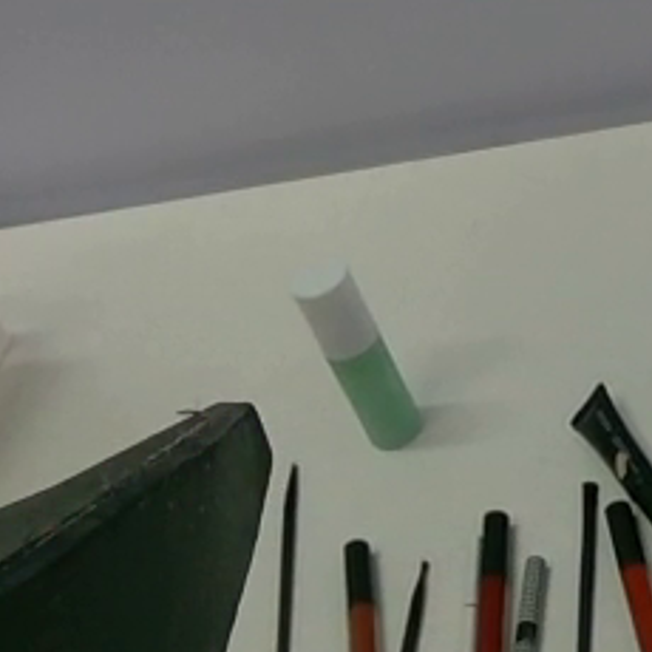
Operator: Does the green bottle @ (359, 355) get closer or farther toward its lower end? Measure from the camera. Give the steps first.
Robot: Ends: lower (405, 444); upper (312, 265)
Axis, upper to lower (right, down, forward): x=0.37, y=0.71, z=0.60
Result: farther
